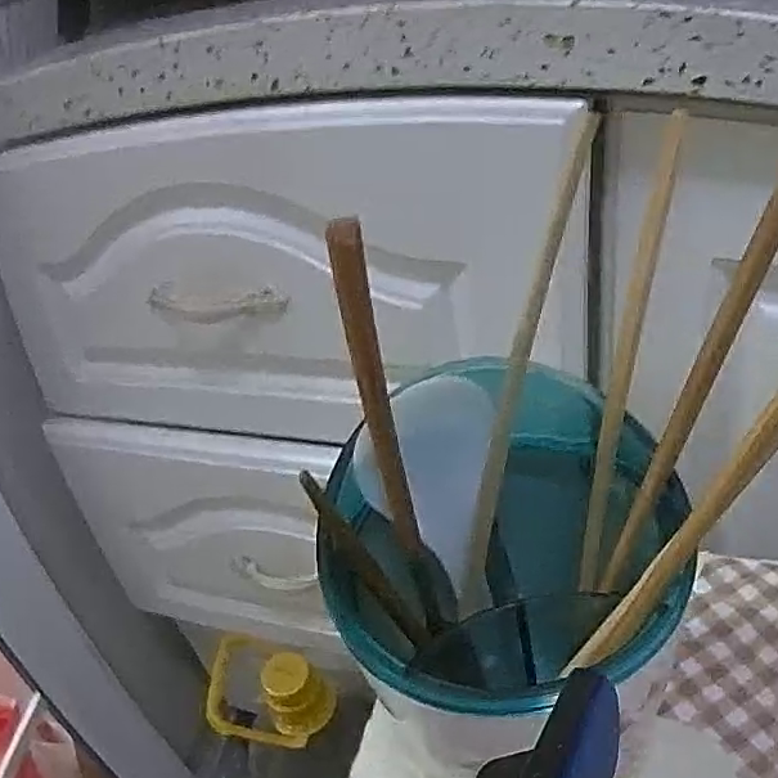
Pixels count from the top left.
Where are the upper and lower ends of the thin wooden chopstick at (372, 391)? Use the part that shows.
(341, 217) and (415, 562)

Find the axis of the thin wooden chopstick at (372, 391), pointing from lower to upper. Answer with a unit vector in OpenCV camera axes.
[-0.21, -0.92, -0.33]

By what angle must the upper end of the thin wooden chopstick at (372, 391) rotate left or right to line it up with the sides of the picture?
Turn it 12° right

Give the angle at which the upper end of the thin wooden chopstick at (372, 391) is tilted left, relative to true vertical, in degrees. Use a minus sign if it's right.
1

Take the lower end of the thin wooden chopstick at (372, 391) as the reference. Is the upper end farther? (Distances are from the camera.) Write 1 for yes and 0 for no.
0

